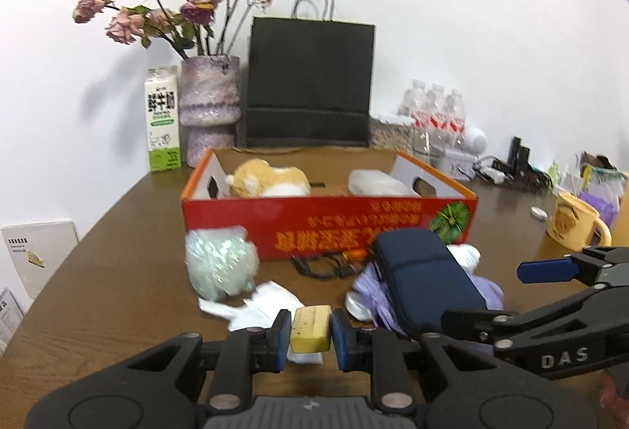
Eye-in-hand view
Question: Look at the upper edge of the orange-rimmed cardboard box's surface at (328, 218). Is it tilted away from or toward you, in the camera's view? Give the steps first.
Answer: Normal (right, down, forward): [0.20, 0.45, -0.87]
Result: Toward

